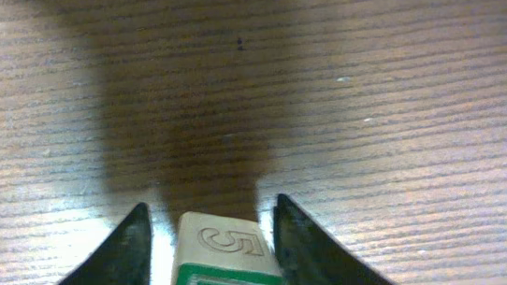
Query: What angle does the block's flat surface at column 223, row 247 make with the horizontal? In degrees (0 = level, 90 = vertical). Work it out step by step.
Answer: Normal (right, down, forward): (0.17, -0.97, -0.19)
Up: (0.18, 0.23, -0.96)
Result: 89°
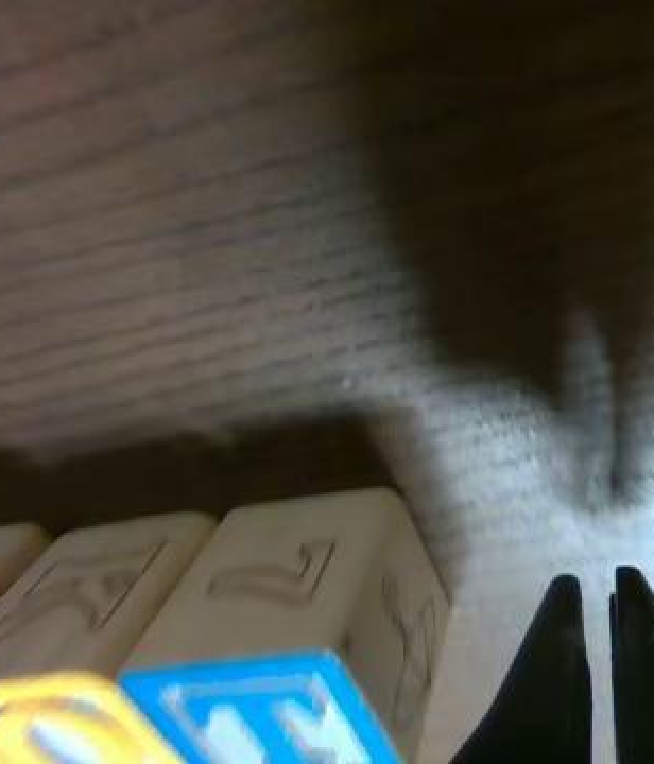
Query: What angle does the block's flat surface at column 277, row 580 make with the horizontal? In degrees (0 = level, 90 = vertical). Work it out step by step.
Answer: Normal (right, down, forward): (-0.37, -0.82, -0.44)
Up: (-0.33, 0.51, -0.79)
Result: 87°
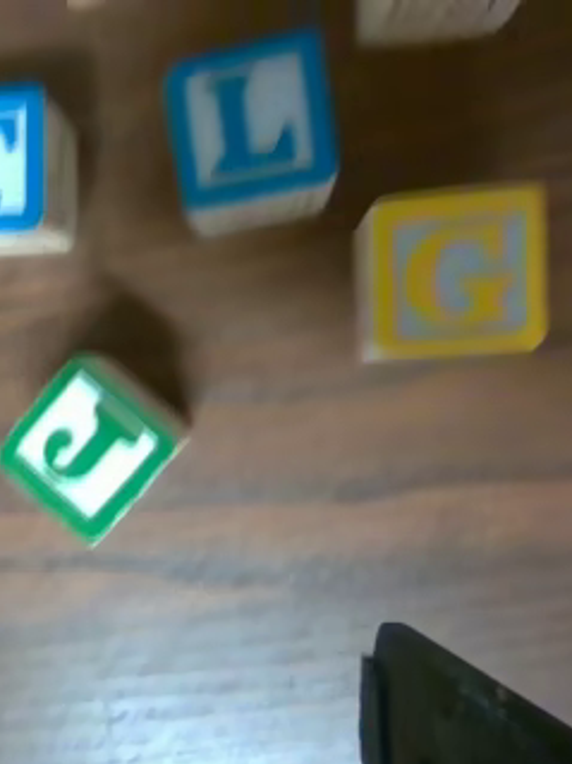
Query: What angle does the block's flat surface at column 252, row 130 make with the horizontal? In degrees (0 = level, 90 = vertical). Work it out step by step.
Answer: Normal (right, down, forward): (0.02, 0.02, -1.00)
Up: (0.02, 0.02, -1.00)
Result: 0°
